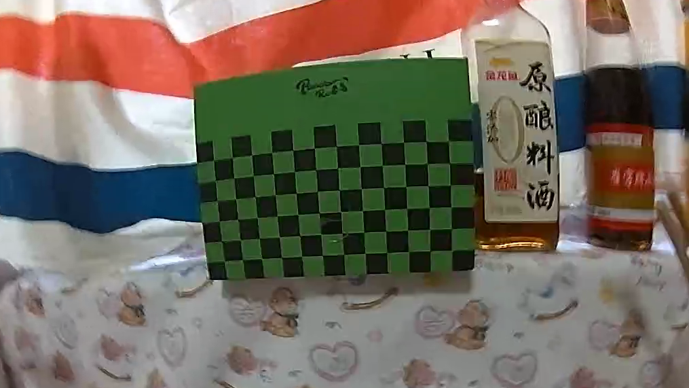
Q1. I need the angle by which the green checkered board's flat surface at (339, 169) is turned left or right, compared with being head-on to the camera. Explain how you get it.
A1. Normal (right, down, forward): x=-0.12, y=0.07, z=-0.99
Result: Left by 7°.

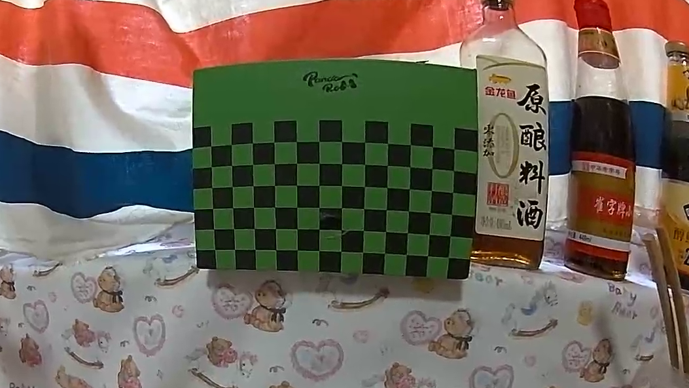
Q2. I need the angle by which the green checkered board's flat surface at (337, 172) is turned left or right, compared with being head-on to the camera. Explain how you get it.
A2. Normal (right, down, forward): x=-0.03, y=0.05, z=-1.00
Result: Left by 3°.

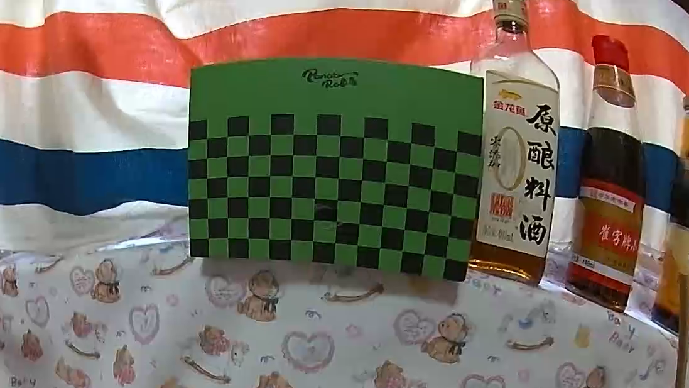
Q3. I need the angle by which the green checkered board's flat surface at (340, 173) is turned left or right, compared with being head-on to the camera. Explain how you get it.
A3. Normal (right, down, forward): x=-0.06, y=0.01, z=-1.00
Result: Left by 4°.

